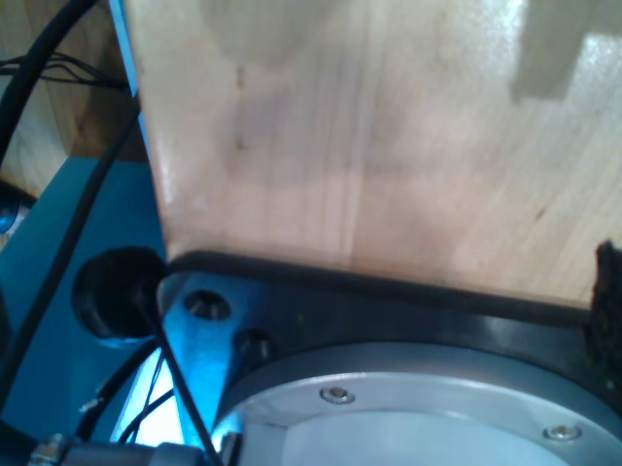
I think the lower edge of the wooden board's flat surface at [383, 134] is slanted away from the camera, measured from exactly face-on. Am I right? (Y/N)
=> Y
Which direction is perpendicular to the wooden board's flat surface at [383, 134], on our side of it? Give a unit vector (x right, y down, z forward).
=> (-0.14, 0.70, -0.70)
